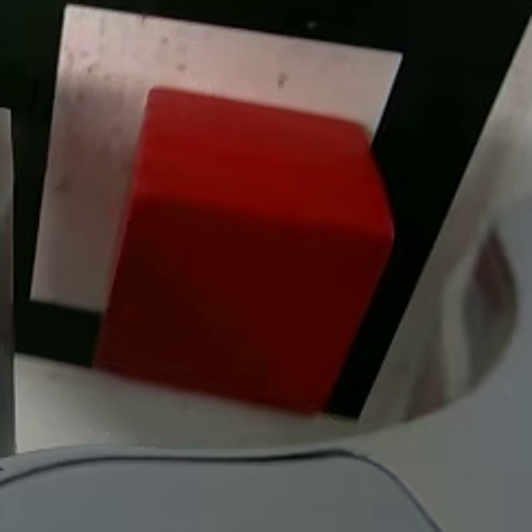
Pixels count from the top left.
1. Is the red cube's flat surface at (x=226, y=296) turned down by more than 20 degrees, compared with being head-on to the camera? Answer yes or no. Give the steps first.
Normal (right, down, forward): x=0.04, y=0.53, z=-0.85
Result: Yes
